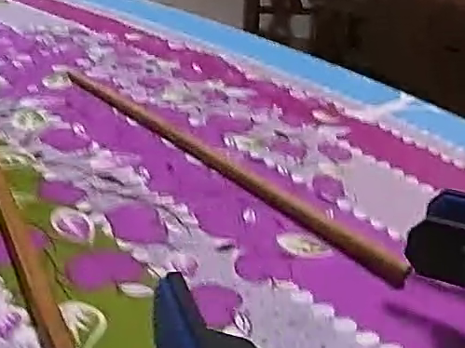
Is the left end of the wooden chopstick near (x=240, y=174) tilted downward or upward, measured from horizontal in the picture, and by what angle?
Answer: 31° upward
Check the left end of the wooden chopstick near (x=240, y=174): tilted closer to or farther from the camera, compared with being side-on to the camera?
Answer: farther from the camera
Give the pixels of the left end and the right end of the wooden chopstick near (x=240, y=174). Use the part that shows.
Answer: (x=67, y=73) and (x=406, y=279)
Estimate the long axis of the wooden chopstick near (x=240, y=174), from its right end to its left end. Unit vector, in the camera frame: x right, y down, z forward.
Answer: x=-0.68, y=-0.41, z=0.60
